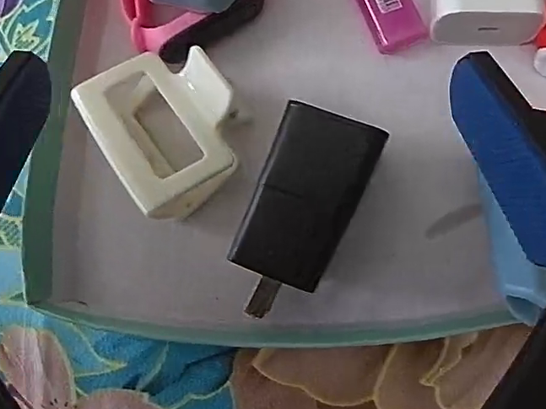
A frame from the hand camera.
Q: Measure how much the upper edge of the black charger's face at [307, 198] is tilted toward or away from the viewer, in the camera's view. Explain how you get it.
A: Normal (right, down, forward): x=-0.12, y=0.06, z=-0.99
Result: toward the viewer by 3 degrees
